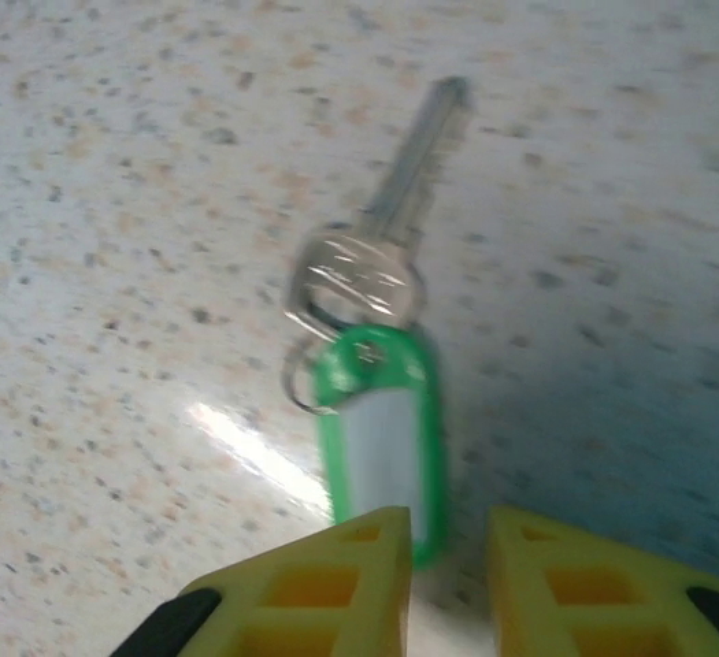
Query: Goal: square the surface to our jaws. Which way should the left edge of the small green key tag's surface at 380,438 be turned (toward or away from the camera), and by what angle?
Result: Turn it toward the camera by 10°
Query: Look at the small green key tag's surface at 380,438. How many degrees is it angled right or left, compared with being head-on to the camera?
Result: Left by 18°
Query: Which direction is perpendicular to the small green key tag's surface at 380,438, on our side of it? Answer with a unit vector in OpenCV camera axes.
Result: [-0.33, 0.01, -0.94]
